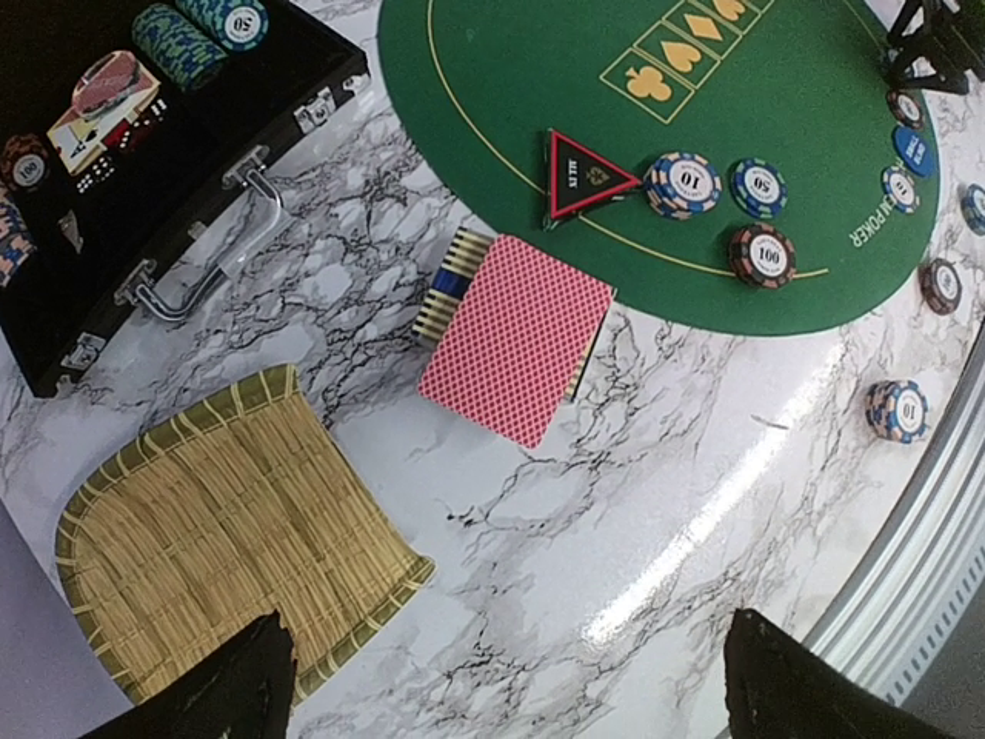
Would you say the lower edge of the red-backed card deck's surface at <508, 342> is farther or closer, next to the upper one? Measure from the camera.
Closer.
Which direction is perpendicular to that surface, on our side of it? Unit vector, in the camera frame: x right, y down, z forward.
(0.02, -0.13, -0.99)
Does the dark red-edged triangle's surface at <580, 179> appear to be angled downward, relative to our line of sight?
No.
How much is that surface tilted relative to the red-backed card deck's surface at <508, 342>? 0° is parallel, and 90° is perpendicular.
1 degree.
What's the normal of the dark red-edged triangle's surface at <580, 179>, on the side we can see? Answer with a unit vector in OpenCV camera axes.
(0.03, -0.16, -0.99)
